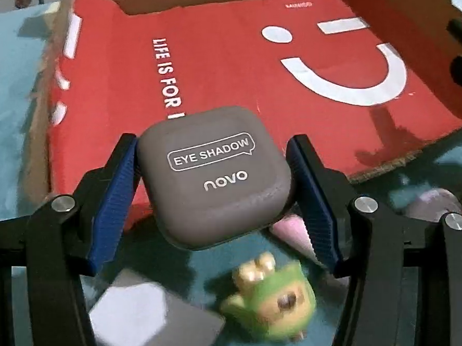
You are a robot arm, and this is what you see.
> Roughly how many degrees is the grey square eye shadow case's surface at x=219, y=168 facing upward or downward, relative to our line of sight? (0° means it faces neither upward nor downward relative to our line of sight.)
24 degrees up.
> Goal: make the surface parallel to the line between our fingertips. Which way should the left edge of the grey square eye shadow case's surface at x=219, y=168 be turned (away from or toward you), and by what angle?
Turn it 1 degree away from me.
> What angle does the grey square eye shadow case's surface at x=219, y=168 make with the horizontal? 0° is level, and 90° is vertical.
7 degrees.
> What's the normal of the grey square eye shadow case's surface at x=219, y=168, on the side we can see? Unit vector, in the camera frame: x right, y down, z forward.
(0.08, -0.40, -0.92)
